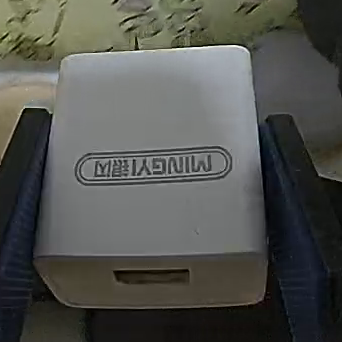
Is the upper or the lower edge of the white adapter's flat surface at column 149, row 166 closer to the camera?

lower

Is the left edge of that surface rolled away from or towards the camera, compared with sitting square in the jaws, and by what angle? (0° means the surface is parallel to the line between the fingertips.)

away by 6 degrees

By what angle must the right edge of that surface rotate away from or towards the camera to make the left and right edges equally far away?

turn it away from the camera by 6 degrees

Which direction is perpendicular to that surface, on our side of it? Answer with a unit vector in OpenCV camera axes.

x=-0.07, y=-0.42, z=-0.90

